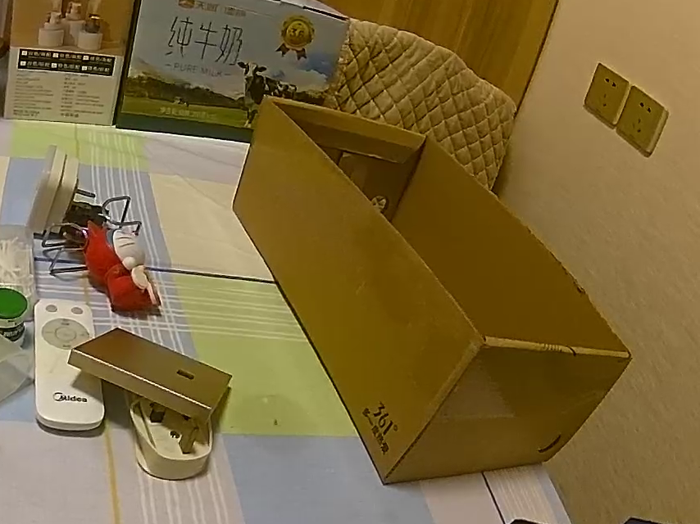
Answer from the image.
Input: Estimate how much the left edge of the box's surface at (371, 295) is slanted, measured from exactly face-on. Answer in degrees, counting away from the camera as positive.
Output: 52
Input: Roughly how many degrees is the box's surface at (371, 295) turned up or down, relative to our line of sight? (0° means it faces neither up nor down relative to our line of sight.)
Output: 2 degrees up
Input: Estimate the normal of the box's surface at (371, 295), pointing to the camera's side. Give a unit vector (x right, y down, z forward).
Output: [-0.81, -0.04, -0.58]
